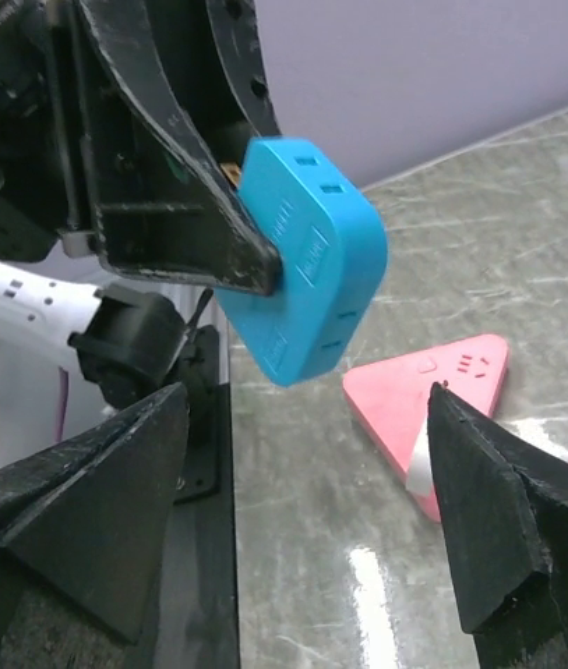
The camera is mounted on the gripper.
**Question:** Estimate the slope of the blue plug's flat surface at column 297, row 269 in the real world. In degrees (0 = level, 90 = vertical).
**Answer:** 54°

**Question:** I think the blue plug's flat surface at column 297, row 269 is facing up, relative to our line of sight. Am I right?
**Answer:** no

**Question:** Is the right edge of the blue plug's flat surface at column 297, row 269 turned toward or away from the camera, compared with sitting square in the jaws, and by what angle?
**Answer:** 49° toward the camera

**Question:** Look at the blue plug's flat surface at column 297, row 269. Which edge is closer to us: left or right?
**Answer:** the right edge

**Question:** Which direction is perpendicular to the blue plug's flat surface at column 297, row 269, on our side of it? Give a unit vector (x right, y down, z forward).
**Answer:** x=-0.81, y=0.20, z=-0.56

